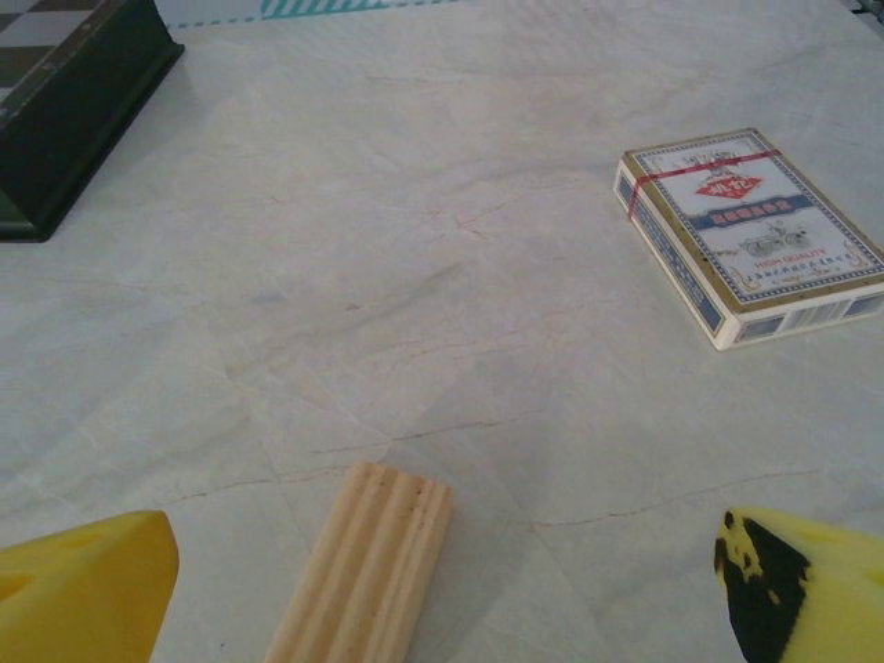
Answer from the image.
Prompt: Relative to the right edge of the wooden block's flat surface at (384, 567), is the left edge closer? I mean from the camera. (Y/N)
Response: N

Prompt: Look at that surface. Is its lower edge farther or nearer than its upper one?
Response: Nearer

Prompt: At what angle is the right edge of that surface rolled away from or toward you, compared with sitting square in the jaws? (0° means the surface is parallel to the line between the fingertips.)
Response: Toward me by 5 degrees

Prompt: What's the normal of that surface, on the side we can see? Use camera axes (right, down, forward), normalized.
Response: (-0.10, -0.62, -0.78)

